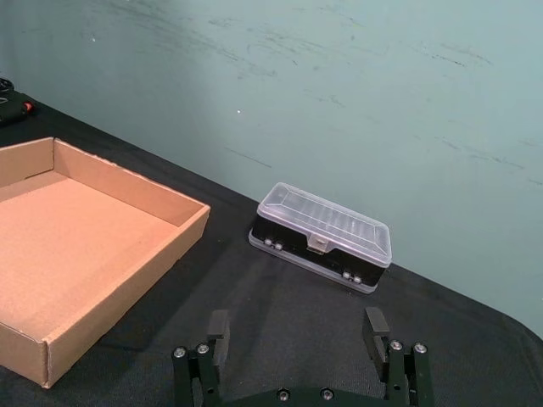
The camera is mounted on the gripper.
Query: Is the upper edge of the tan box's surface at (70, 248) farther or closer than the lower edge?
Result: farther
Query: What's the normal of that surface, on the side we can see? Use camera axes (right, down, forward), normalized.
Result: [0.31, -0.84, -0.44]
